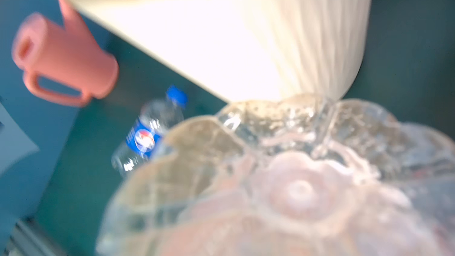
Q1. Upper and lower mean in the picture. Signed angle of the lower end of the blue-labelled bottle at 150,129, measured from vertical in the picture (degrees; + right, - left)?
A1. -38

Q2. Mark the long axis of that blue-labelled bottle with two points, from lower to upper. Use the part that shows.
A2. 116,173 and 181,90

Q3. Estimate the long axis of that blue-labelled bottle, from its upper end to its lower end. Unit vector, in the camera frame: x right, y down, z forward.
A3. [-0.62, 0.78, 0.06]

